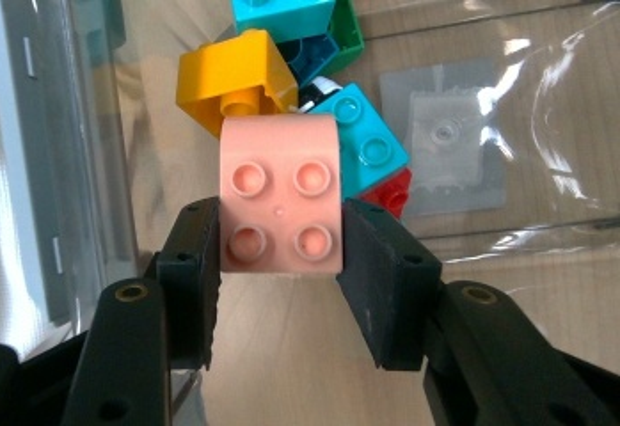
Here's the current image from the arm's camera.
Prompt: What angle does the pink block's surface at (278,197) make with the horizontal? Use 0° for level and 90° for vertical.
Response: 6°

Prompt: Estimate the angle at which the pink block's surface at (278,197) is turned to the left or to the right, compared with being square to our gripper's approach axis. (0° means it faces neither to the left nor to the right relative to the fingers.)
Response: 5° left

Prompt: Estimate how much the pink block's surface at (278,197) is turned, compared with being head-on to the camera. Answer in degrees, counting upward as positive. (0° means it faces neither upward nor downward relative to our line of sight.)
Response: 0

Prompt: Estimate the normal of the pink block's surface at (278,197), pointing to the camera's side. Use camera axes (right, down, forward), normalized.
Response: x=0.09, y=0.04, z=-0.99

